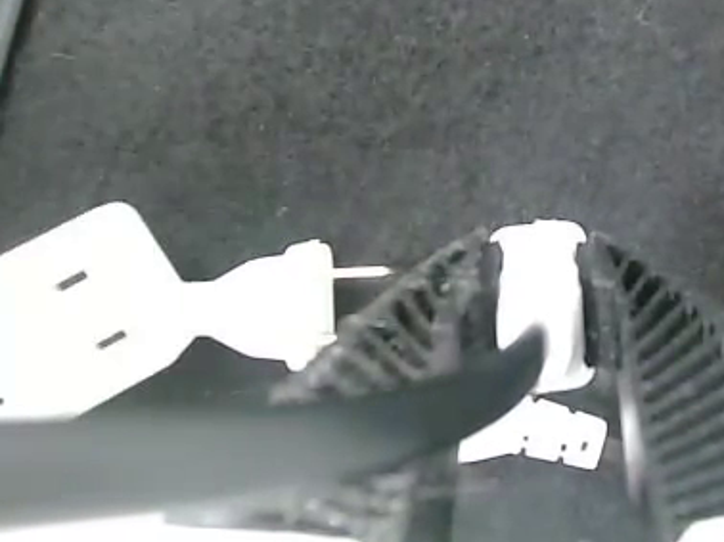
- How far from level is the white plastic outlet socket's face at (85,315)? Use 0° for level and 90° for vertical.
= 23°.
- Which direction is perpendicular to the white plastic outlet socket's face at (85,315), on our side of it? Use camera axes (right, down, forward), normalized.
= (0.14, -0.02, -0.99)
